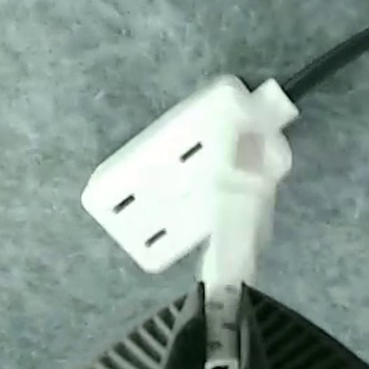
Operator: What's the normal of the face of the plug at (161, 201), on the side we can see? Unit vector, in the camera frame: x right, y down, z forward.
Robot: [-0.08, 0.39, -0.92]
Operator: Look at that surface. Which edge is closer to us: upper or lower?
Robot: upper
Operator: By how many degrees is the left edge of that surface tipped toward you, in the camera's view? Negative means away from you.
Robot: -7
